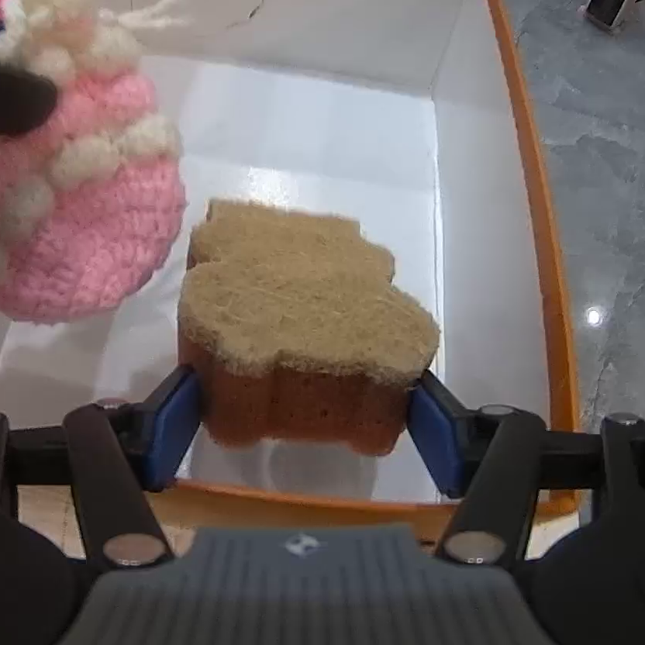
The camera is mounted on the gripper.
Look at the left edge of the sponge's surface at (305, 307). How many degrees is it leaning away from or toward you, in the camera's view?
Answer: toward by 8 degrees
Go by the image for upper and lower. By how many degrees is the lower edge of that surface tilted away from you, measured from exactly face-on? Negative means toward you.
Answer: -51
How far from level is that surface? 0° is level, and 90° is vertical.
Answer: 23 degrees
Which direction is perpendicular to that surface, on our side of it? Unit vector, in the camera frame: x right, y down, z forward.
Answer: [0.11, -0.76, -0.65]
